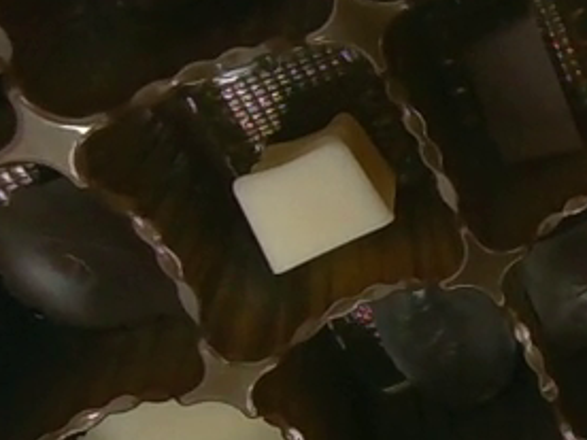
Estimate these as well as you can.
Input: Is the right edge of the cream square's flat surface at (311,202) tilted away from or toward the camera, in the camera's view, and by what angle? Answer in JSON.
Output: {"direction": "toward", "degrees": 9}
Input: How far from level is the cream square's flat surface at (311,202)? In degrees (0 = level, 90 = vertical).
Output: 13°
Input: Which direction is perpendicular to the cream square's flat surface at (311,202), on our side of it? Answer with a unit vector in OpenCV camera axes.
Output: (-0.17, 0.16, -0.97)
